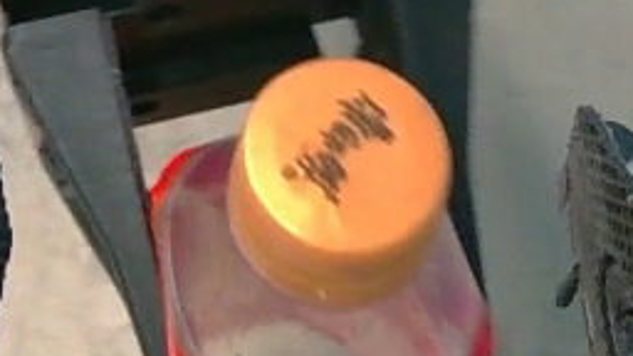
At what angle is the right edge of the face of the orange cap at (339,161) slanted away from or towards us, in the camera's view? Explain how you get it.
Normal (right, down, forward): x=0.06, y=-0.22, z=-0.97
Result: Away by 5°.
